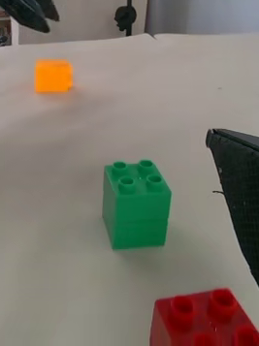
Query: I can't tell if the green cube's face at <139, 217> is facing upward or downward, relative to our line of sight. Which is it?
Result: Down.
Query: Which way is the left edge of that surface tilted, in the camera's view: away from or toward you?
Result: Toward.
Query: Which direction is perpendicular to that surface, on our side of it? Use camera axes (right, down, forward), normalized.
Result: (0.24, 0.52, -0.82)
